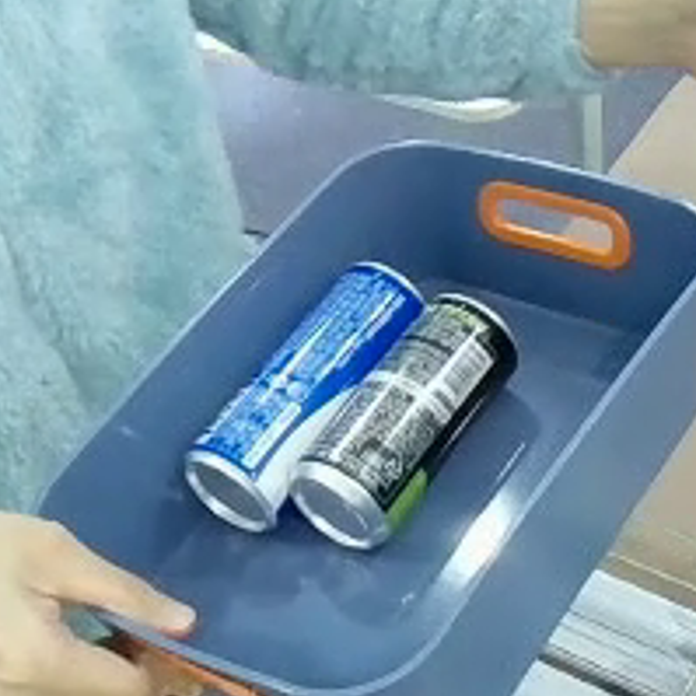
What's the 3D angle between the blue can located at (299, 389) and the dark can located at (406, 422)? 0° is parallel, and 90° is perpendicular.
2°
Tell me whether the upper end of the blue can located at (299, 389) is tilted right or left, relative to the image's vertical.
Right
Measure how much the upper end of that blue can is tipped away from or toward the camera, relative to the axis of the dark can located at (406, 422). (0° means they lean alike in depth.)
Away by 2°
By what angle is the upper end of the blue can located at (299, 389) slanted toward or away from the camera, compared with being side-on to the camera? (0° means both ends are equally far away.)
Away by 24°
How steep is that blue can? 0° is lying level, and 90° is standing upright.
2°
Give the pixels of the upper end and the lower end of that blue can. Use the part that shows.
(393, 271) and (208, 509)
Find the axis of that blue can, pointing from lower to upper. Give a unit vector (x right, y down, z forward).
x=0.55, y=-0.71, z=0.44
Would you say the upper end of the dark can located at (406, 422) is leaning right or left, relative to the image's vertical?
Right
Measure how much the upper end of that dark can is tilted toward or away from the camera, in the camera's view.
Away by 23°
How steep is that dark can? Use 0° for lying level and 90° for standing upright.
4°
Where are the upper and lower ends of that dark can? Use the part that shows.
(490, 312) and (323, 534)
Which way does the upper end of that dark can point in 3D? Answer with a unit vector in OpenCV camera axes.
x=0.57, y=-0.71, z=0.41
